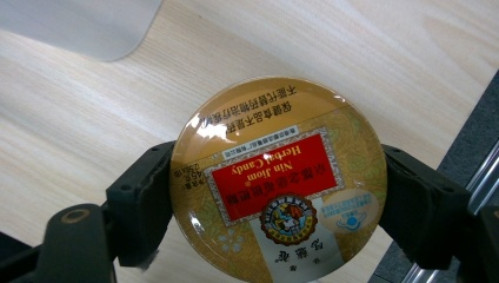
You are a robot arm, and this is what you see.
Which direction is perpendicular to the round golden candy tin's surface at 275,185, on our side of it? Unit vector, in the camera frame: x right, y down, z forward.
(-0.02, 0.13, -0.99)
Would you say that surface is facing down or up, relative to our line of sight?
Down.
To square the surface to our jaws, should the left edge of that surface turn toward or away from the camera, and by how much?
Turn it toward the camera by 2 degrees.
